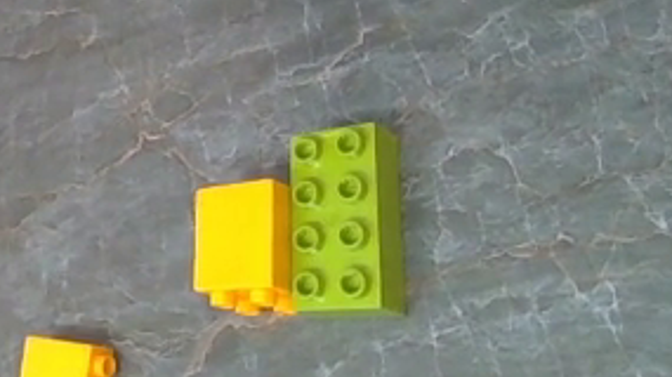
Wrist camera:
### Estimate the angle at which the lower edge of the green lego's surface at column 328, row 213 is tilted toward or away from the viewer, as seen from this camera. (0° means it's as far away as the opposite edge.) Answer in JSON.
{"direction": "toward", "degrees": 14}

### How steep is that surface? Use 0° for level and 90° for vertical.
1°

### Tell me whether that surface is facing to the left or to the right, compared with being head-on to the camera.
Left

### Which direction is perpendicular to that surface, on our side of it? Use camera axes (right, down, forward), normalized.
[-0.43, -0.24, -0.87]

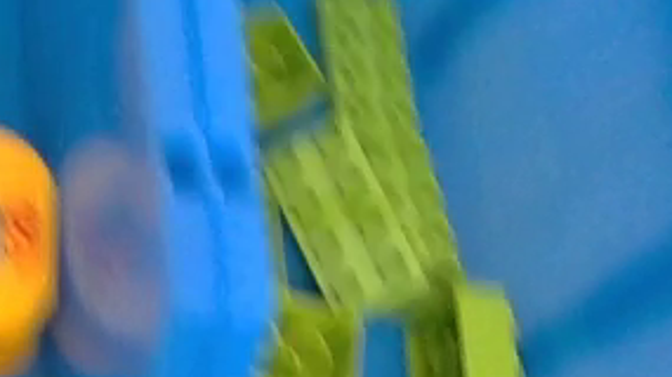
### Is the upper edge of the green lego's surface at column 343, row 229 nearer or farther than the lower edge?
Farther

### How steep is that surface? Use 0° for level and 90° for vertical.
8°

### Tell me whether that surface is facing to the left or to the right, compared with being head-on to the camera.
Right

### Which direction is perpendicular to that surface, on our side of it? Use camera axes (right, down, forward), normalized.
[0.30, -0.54, -0.78]

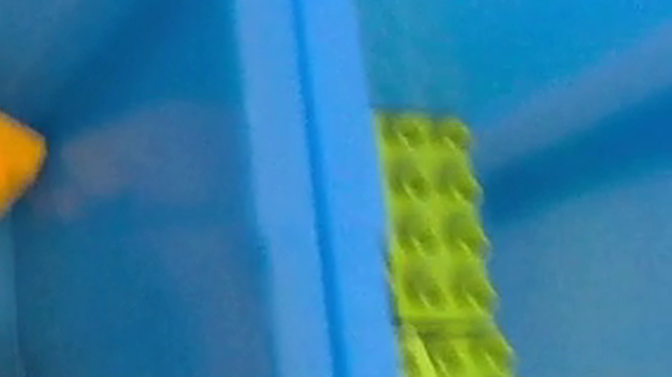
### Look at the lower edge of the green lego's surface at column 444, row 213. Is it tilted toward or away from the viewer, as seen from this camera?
Toward

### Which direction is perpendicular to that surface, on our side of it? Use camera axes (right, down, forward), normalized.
[0.60, -0.30, -0.74]

